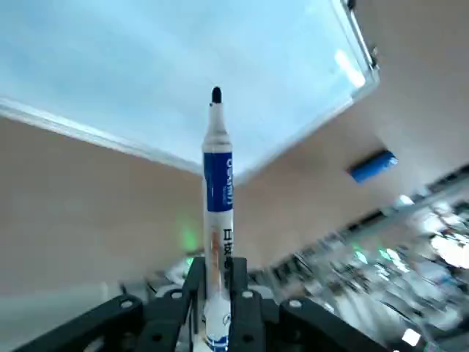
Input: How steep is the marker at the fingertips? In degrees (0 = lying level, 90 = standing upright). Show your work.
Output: Ends: lower (218,351); upper (216,86)
Axis, upper to lower (right, down, forward): x=0.00, y=0.99, z=0.13
Up: x=0.34, y=0.82, z=-0.46
Result: 48°
